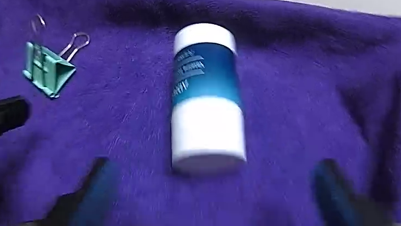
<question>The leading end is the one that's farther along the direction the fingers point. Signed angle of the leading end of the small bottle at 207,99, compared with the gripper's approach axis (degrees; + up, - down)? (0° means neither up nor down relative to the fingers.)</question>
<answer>42</answer>
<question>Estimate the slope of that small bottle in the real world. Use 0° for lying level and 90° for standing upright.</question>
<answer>1°</answer>
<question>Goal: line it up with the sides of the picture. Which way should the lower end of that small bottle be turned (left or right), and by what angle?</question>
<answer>Turn it right by 1°</answer>
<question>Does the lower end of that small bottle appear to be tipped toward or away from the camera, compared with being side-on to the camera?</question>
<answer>Toward</answer>
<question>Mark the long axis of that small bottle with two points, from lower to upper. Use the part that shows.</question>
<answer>206,174 and 207,23</answer>
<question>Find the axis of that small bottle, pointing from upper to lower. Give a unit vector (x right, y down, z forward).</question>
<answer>x=-0.02, y=0.89, z=-0.46</answer>
